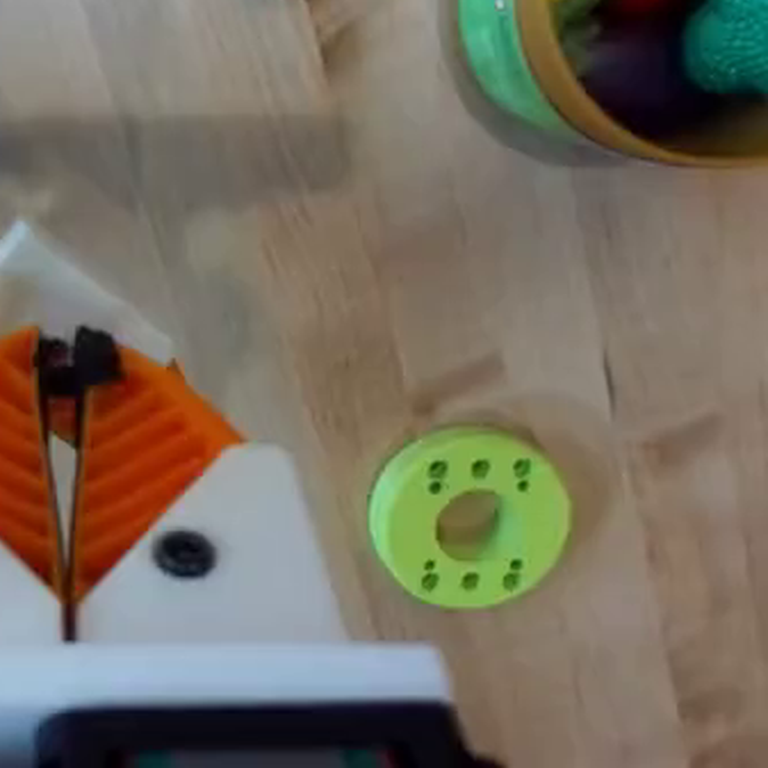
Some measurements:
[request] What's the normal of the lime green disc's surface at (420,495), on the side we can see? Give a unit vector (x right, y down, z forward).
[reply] x=0.33, y=0.23, z=-0.91
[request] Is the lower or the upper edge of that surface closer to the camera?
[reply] Upper
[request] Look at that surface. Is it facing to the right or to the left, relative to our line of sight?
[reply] Right
